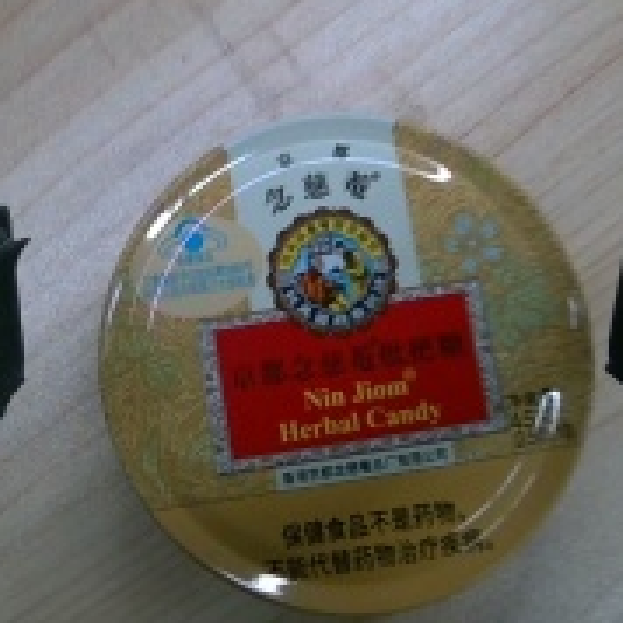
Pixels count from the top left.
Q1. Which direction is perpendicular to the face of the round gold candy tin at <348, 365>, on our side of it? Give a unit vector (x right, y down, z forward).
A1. [0.07, -0.04, -1.00]

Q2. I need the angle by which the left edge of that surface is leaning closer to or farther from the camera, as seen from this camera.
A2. 7 degrees closer

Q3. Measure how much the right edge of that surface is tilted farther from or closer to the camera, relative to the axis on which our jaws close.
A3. 1 degree closer

